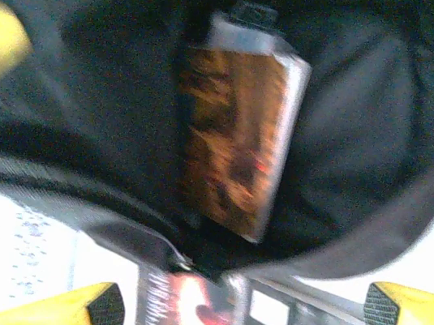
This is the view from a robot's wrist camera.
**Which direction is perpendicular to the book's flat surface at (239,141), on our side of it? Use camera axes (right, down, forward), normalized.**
x=-0.67, y=0.12, z=-0.73

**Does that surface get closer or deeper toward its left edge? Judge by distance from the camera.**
Deeper

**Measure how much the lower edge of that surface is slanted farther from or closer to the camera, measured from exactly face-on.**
Farther by 5 degrees

